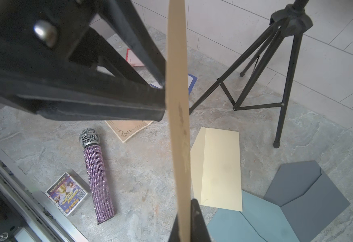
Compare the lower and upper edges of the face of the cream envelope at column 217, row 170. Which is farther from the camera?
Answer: upper
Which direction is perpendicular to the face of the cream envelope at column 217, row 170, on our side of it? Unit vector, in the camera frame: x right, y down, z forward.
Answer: (-0.01, -0.50, -0.86)
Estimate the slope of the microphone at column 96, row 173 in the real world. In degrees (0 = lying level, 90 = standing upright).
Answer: 4 deg
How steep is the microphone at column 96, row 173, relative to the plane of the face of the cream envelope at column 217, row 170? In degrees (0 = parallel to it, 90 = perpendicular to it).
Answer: 4 deg
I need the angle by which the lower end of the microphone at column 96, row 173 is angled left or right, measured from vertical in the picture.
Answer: right by 11 deg
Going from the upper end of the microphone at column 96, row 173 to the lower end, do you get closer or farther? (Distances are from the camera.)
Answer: closer
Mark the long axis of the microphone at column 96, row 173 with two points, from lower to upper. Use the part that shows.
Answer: column 106, row 220 and column 87, row 128
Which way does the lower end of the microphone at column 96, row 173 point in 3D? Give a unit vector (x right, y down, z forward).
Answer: (0.39, 0.83, -0.40)
